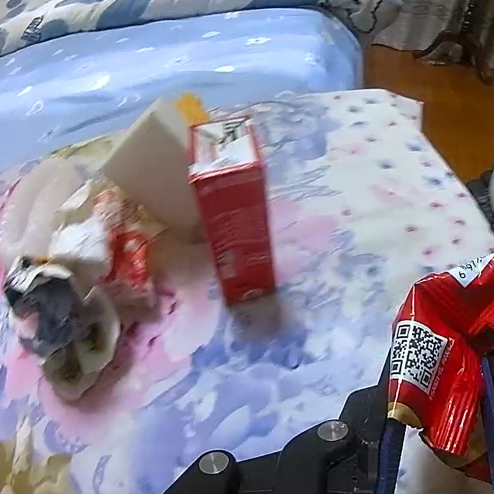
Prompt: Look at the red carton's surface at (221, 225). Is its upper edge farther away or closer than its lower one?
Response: Closer.

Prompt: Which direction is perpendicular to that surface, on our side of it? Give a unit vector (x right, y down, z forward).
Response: x=0.21, y=0.70, z=-0.68

